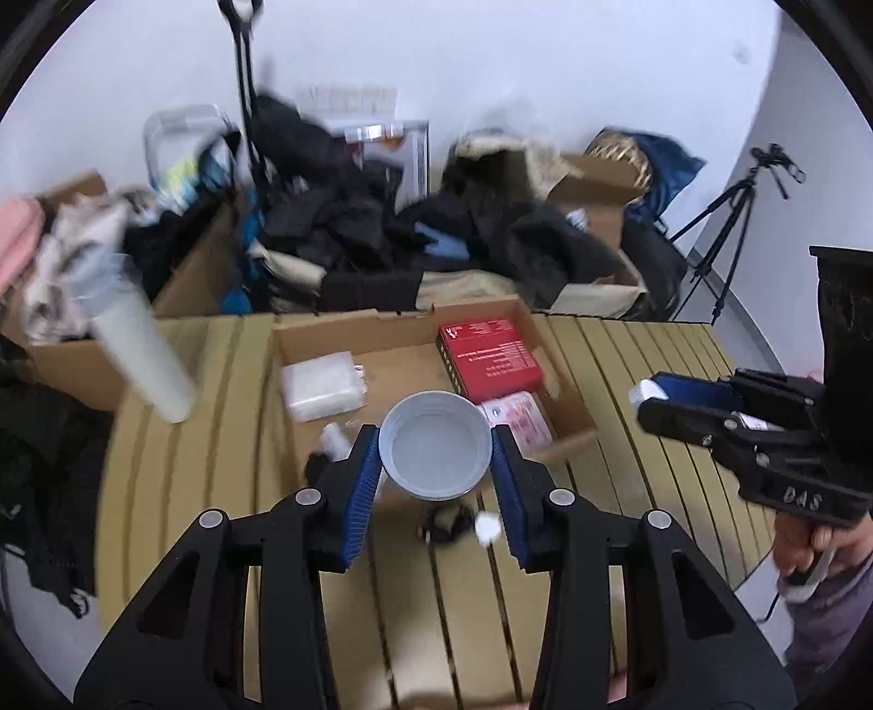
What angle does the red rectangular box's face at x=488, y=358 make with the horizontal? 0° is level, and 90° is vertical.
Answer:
1 degree
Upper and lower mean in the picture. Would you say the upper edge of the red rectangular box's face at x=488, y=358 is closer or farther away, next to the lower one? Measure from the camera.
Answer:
farther away
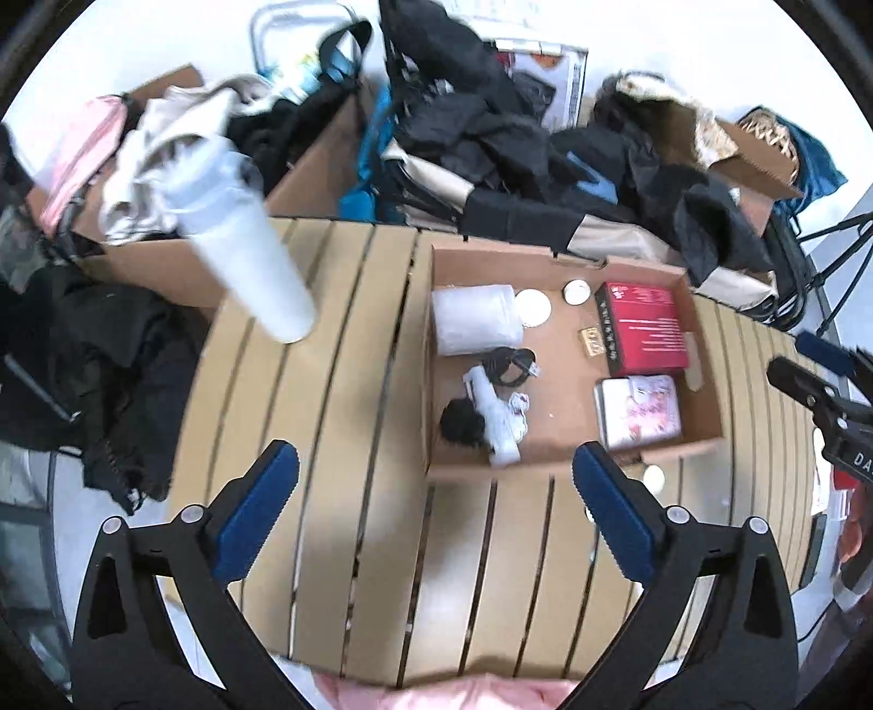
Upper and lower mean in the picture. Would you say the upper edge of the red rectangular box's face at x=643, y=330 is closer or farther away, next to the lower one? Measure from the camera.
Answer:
farther away
